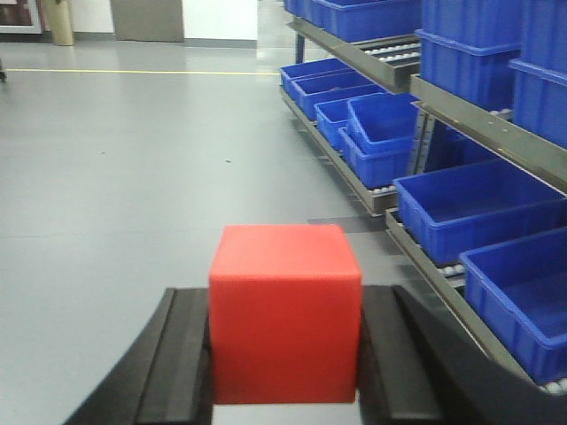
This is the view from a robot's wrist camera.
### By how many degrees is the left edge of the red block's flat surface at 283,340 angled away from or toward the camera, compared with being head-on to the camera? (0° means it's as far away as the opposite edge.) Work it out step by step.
Normal (right, down, forward): (0.04, 0.46, -0.89)
Result: Toward the camera by 3°.

